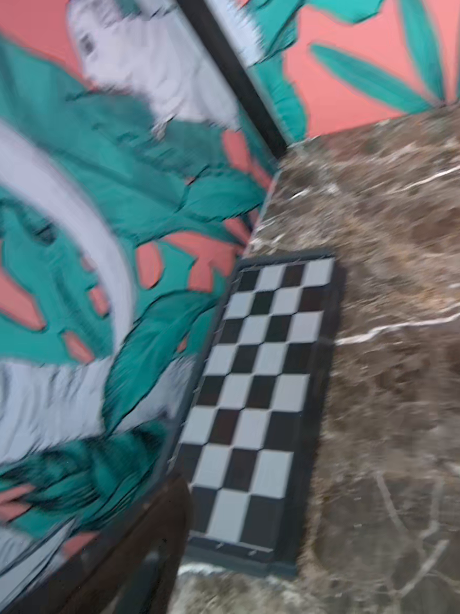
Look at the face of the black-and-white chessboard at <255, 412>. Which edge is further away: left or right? Left.
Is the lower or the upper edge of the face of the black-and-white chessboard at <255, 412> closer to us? Lower.
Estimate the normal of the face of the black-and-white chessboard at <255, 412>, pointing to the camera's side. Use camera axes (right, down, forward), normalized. x=-0.58, y=-0.52, z=-0.62
